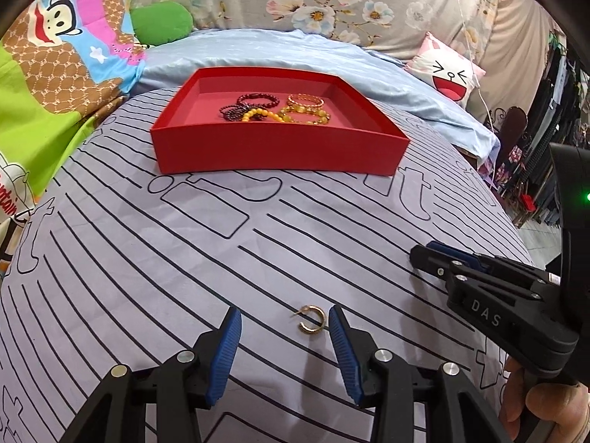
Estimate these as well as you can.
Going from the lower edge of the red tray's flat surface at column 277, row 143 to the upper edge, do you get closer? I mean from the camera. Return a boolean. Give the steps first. Normal (right, down, forward): [0.16, 0.78, -0.60]
Result: true
